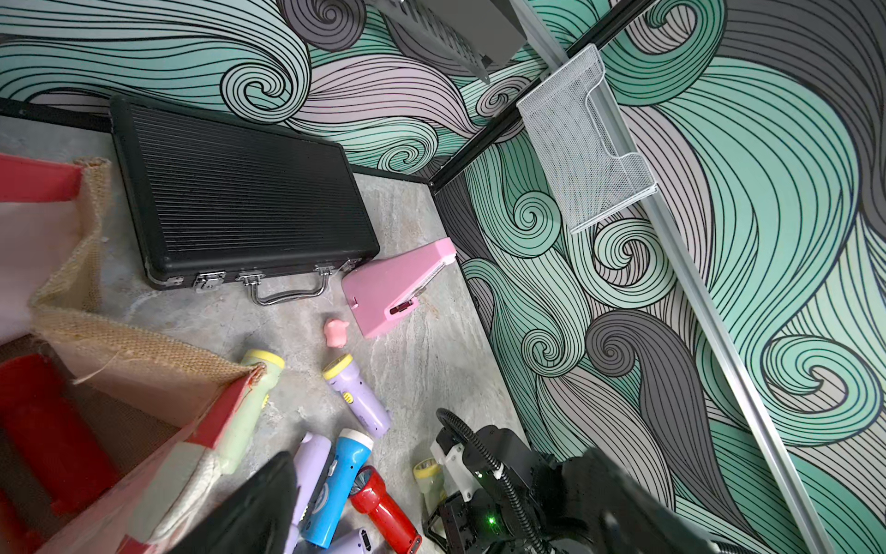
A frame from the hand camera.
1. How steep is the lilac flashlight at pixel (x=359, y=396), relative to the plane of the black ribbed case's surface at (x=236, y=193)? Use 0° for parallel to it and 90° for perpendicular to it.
5 deg
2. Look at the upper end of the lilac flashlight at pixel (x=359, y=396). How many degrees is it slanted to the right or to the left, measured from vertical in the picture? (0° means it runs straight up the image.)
35 deg to the left
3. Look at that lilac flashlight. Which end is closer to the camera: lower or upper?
the upper end
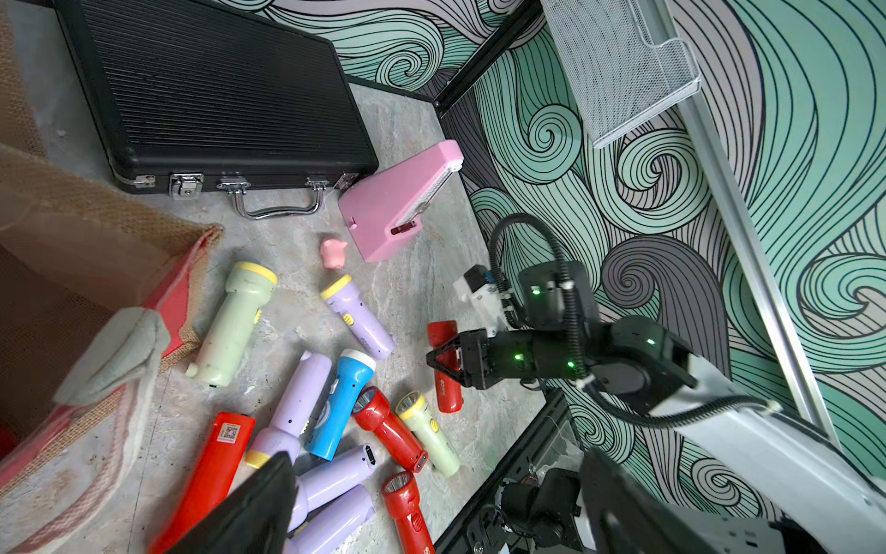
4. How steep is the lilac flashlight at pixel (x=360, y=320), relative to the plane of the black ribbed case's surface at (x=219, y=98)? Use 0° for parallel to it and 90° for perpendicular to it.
4 deg
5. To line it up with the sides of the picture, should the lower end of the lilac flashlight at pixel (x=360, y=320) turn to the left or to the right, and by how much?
turn it 39 deg to the left
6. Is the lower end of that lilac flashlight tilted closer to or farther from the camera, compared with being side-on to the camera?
farther from the camera
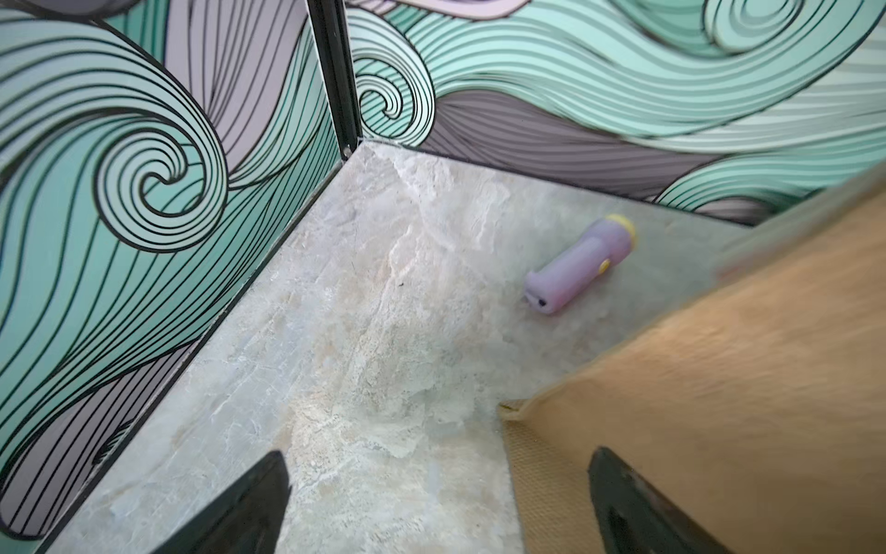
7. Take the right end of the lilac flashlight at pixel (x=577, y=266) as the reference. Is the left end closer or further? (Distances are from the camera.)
closer
